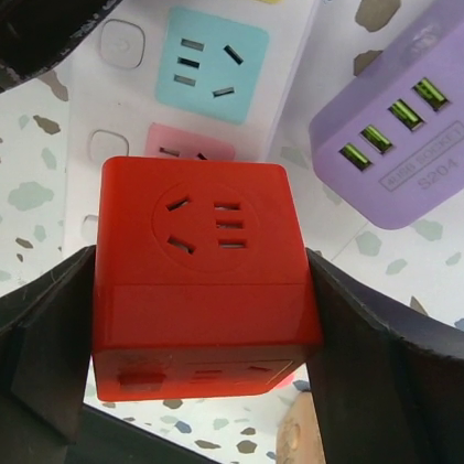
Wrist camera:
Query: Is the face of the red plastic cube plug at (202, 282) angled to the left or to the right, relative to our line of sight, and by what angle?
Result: 10° right
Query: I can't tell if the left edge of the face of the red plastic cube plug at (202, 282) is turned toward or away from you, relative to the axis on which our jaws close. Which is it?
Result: Toward
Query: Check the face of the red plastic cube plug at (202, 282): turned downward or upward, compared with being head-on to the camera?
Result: Up
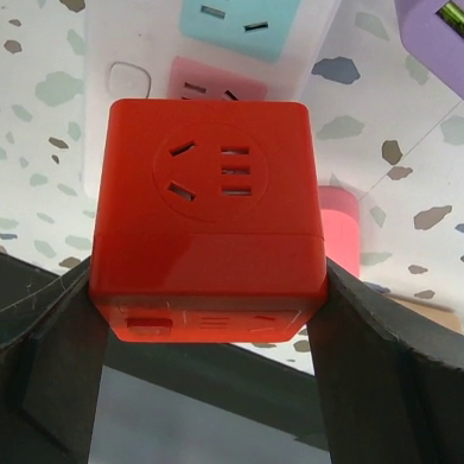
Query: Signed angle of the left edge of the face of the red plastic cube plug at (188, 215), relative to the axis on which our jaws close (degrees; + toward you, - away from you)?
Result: 2
